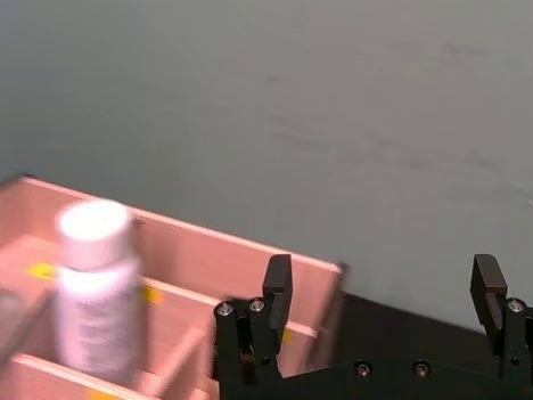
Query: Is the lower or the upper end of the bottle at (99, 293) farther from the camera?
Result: the lower end
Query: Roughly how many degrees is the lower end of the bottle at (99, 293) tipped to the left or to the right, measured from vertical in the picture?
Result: to the right by 5 degrees
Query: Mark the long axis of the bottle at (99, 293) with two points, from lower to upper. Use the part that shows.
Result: (107, 395) and (92, 201)
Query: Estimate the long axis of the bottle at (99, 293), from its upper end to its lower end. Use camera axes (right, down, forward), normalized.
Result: x=-0.03, y=0.89, z=0.45
